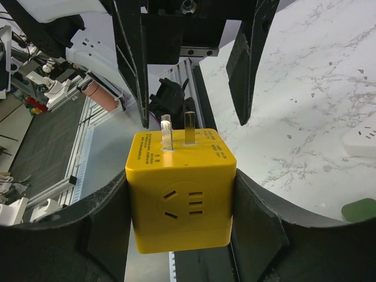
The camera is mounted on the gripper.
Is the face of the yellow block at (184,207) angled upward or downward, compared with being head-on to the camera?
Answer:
Down.
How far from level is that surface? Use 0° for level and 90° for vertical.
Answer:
66 degrees.
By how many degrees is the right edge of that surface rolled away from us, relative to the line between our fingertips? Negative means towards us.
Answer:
5
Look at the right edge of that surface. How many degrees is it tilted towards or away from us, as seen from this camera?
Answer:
Away by 6 degrees.
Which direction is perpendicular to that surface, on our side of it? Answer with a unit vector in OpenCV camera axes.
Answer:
[0.10, 0.35, -0.93]
